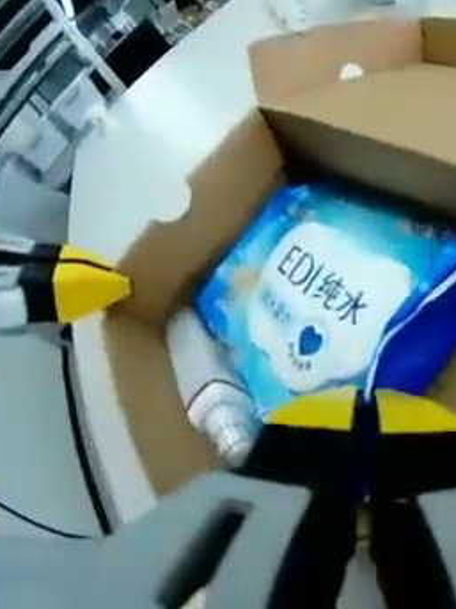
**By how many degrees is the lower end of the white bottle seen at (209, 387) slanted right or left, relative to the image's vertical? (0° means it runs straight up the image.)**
26 deg right

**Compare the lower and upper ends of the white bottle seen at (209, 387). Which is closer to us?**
Lower

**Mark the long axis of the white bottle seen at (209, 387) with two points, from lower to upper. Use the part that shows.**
(248, 460) and (176, 311)

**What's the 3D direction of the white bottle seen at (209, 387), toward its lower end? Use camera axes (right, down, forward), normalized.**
[0.34, 0.59, -0.73]

